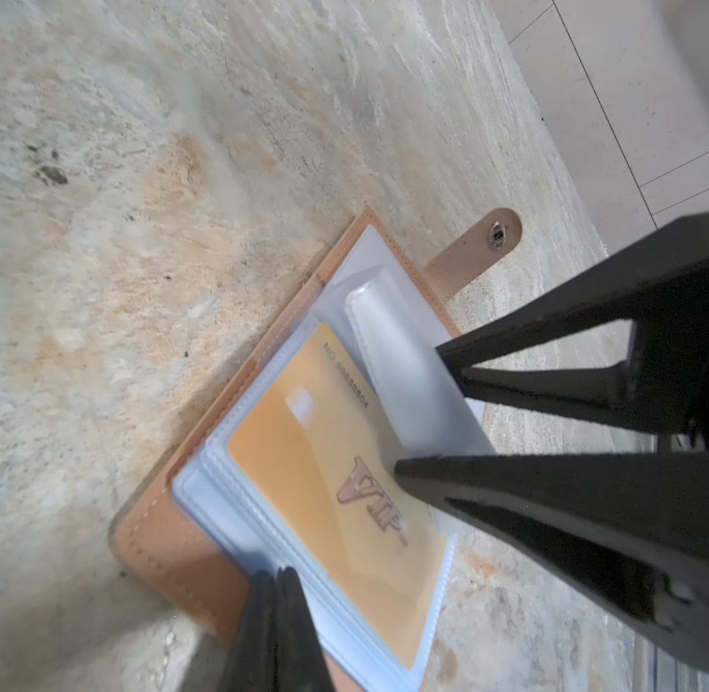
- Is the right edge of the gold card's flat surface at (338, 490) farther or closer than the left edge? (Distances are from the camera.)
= Farther
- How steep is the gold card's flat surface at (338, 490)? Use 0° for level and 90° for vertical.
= 2°
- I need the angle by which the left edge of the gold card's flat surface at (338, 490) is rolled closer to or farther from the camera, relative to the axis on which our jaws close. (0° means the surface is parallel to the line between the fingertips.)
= 36° closer
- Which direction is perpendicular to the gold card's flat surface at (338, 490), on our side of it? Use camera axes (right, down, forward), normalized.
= (0.74, -0.29, -0.61)
